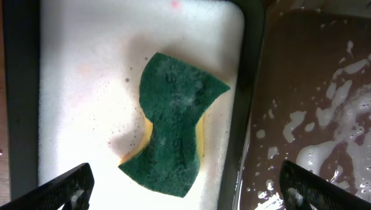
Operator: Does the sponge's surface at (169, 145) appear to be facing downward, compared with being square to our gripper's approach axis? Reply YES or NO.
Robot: NO
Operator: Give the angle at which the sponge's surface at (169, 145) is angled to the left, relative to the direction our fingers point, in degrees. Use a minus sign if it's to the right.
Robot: -5
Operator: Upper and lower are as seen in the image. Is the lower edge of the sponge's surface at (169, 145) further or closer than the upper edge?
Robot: Further.
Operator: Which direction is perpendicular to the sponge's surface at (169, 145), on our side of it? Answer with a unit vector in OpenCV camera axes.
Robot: [0.08, 0.12, -0.99]
